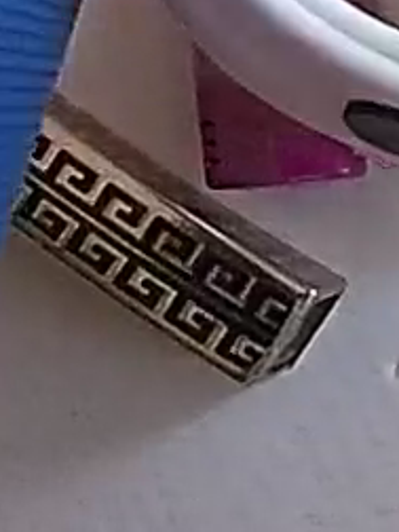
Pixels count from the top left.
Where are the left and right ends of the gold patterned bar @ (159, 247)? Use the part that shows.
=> (16, 143) and (308, 343)
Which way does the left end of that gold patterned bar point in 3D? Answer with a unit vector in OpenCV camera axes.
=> x=-0.81, y=-0.57, z=0.15
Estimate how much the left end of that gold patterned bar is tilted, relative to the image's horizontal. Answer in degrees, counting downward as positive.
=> -34
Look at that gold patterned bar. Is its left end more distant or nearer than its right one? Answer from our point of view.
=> more distant
